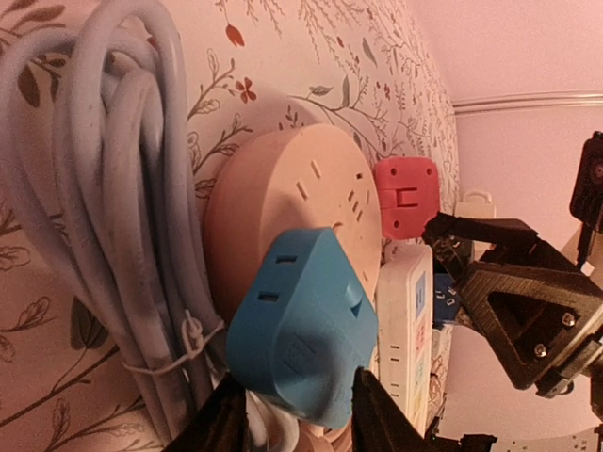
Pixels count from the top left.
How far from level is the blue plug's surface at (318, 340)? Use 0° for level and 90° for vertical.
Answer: 5°
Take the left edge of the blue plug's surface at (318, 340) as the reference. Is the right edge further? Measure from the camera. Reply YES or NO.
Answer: YES
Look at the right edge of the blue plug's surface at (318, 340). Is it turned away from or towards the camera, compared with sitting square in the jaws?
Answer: Away
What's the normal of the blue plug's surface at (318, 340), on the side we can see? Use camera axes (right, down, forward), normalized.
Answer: x=0.81, y=-0.08, z=-0.58
